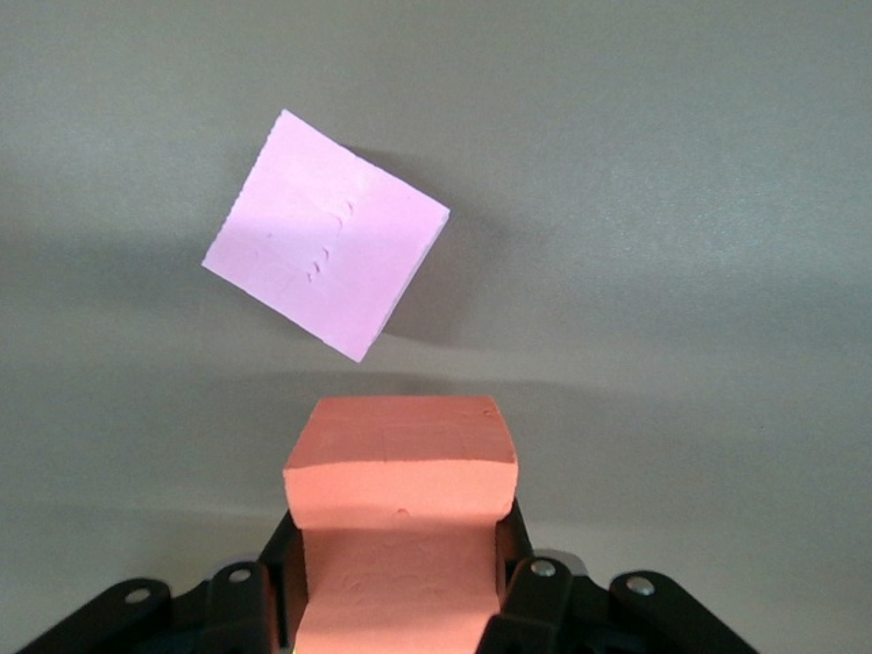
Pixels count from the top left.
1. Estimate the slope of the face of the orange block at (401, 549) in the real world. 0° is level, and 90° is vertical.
3°
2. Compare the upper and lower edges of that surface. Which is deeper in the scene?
Lower
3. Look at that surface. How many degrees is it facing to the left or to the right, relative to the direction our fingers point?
Right by 2°
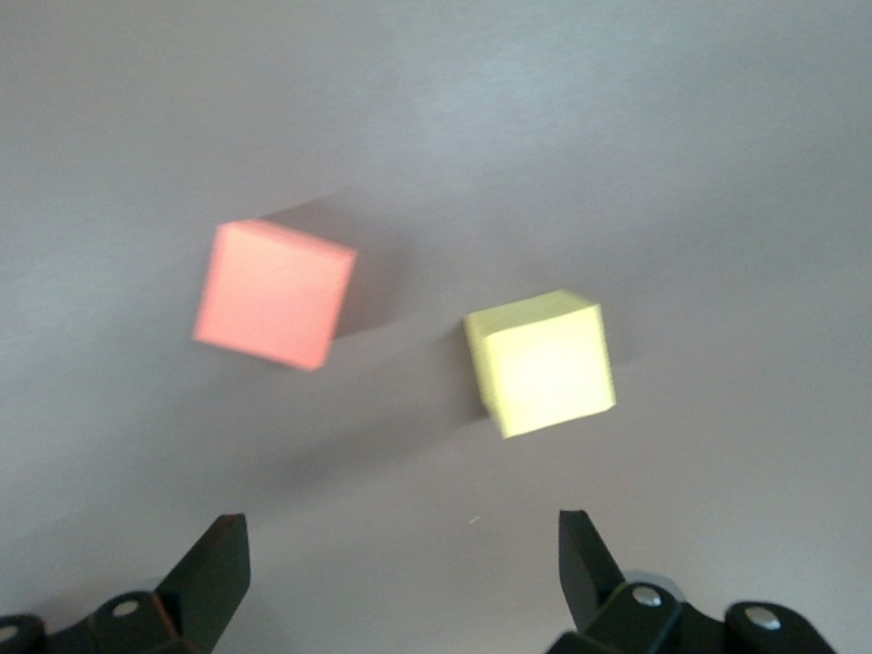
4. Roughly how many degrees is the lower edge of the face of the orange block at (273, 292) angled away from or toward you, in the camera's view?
Away by 10°
